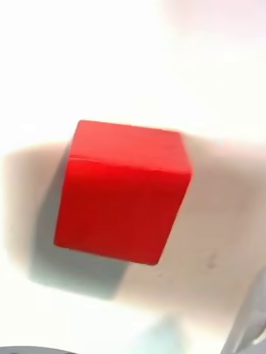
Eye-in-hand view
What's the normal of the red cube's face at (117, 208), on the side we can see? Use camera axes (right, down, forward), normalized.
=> (0.00, 0.43, -0.90)
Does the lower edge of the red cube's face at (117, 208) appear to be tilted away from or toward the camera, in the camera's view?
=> away from the camera
